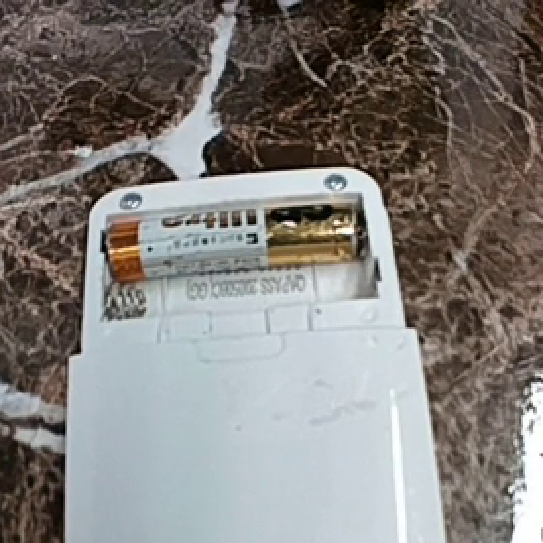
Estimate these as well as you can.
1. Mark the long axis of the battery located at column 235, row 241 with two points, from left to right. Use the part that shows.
column 106, row 256 and column 365, row 232
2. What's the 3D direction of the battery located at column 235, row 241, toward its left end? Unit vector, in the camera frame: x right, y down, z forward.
(-1.00, 0.08, -0.01)
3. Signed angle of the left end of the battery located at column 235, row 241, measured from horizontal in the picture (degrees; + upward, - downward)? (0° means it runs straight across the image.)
-5
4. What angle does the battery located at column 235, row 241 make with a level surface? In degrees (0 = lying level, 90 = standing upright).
1°
